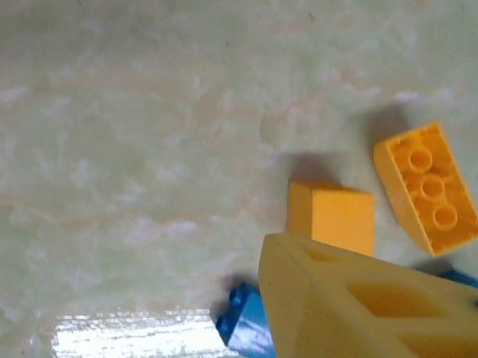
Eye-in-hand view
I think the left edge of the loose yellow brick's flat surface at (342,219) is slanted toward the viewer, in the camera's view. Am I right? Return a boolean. True
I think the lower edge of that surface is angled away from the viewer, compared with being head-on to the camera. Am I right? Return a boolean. True
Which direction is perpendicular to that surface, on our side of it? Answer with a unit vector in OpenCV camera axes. (0.26, 0.12, -0.96)
